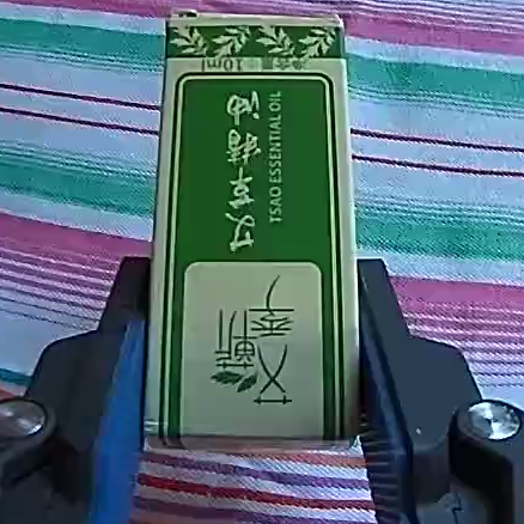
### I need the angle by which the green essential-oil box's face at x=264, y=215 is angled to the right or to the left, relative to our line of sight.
1° right

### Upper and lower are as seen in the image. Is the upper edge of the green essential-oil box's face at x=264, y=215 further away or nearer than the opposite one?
further away

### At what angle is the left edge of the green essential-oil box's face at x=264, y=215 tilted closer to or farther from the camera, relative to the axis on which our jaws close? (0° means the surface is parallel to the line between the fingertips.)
1° farther

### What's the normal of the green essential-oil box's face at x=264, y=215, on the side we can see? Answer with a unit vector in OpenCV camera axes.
x=0.01, y=-0.28, z=-0.96

